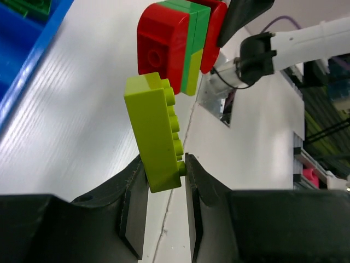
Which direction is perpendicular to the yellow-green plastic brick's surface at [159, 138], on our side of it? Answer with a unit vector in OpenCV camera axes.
[0.14, 0.45, -0.88]
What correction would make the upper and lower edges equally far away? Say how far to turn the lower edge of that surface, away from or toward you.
turn it toward me by 29°
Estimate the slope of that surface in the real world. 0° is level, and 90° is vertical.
48°
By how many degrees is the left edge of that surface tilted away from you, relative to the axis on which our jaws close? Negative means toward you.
-8
